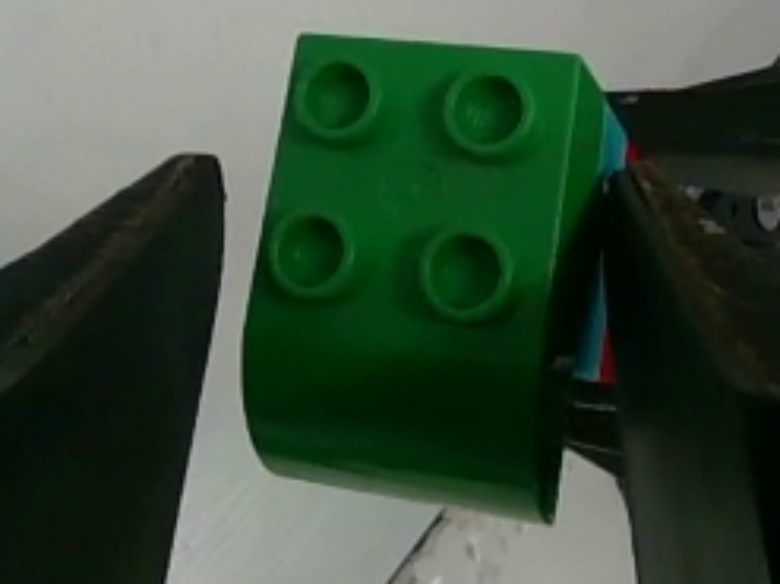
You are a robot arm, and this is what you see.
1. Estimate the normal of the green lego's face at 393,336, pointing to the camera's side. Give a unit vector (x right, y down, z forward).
[-0.22, -0.04, -0.97]
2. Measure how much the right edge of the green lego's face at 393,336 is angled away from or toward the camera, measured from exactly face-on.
Toward by 13 degrees.
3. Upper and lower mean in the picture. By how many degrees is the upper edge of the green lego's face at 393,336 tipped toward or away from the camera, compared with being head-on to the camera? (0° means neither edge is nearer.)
0 degrees.
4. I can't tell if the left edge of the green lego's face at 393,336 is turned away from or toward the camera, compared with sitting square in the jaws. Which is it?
Away.
